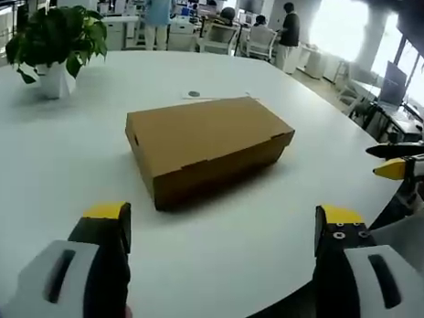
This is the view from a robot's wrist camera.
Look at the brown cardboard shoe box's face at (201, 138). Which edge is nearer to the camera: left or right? Left
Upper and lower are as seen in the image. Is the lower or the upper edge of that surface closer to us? Lower
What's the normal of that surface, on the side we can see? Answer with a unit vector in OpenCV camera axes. [0.17, -0.70, -0.69]
